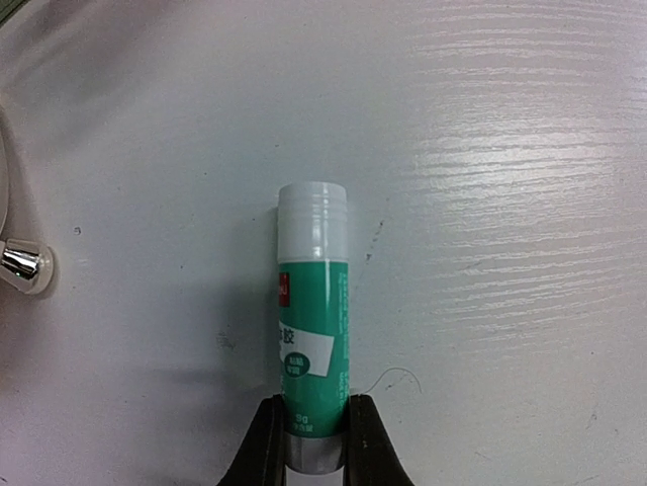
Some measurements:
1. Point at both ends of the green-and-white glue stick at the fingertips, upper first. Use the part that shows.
<310, 182> and <317, 473>
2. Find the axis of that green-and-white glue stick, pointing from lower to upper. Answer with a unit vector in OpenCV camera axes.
x=-0.03, y=-0.99, z=0.10
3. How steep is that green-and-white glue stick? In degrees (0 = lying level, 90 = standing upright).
4°
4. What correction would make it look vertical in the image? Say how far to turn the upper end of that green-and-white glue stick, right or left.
Turn it right by 1°
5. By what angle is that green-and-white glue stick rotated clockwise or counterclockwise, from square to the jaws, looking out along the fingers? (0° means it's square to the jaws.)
Counterclockwise by 2°
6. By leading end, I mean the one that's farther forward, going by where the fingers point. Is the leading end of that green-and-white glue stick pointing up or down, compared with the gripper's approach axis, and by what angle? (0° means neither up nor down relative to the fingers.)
Up by 58°
